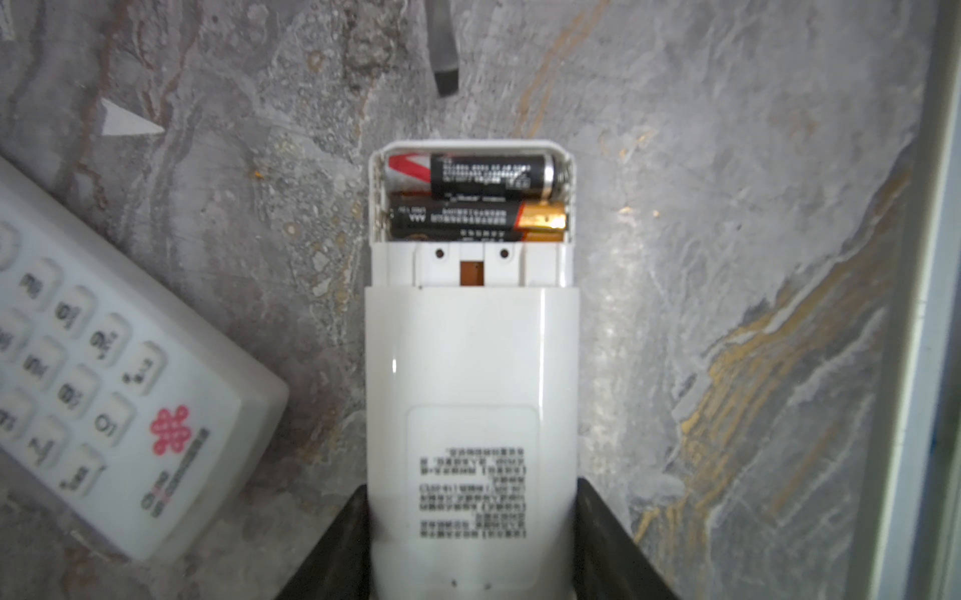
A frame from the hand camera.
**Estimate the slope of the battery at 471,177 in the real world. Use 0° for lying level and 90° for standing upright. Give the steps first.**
Ends: right 557,181; left 385,174
Axis, left to right (right, down, forward): x=1.00, y=0.02, z=0.06
Up: x=-0.01, y=0.01, z=-1.00
Result: 4°

